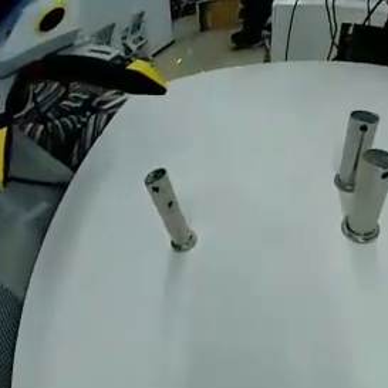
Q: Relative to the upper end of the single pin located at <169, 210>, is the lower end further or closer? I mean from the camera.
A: further
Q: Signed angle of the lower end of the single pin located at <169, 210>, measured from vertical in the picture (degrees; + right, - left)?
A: 24
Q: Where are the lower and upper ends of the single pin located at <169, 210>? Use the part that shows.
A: <187, 250> and <152, 170>
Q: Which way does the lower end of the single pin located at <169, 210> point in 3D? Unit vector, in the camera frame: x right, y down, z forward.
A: x=0.26, y=0.73, z=0.63
